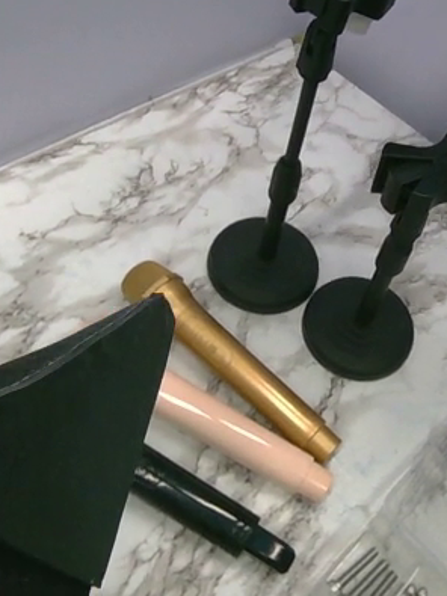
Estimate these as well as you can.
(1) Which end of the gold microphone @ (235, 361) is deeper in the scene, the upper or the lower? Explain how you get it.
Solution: Ends: upper (140, 262); lower (329, 458)
Axis, lower to upper (right, down, forward): [-0.67, -0.70, 0.27]
Result: upper
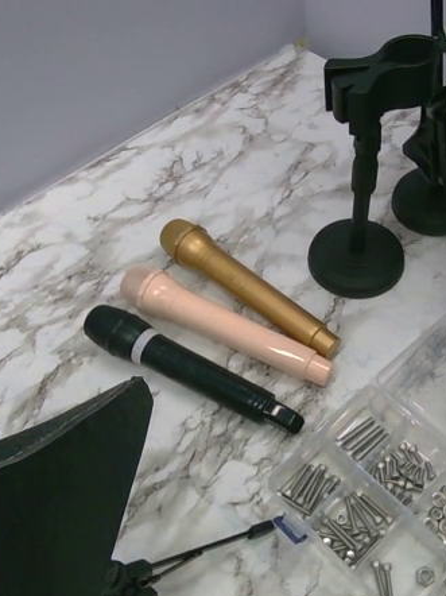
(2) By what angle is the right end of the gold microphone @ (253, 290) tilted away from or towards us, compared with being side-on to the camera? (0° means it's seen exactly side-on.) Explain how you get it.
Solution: Ends: right (337, 350); left (164, 226)
Axis, left to right (right, down, forward): [0.72, 0.54, -0.44]
Result: towards by 25°
